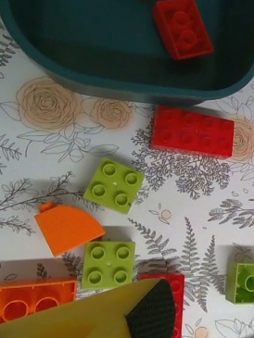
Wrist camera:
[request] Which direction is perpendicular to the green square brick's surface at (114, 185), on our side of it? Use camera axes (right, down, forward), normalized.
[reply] (0.12, -0.11, -0.99)
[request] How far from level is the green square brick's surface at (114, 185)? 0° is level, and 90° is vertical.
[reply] 1°.
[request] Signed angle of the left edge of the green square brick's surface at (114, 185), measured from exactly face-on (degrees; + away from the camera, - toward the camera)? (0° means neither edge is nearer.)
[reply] -5
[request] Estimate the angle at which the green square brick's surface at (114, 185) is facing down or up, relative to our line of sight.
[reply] Up by 4°.
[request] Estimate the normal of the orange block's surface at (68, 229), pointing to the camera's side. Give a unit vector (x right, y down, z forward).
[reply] (0.10, -0.11, -0.99)
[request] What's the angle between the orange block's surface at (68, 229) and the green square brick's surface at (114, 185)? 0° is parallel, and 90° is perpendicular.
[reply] 1°.
